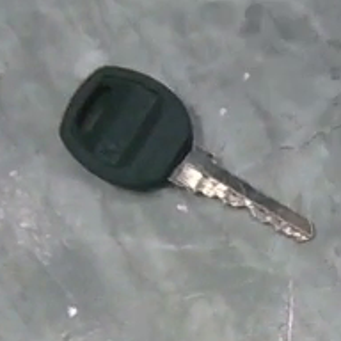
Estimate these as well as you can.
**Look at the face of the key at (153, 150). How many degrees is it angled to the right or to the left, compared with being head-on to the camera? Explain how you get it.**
Normal (right, down, forward): (-0.18, -0.23, -0.96)
Result: 12° left

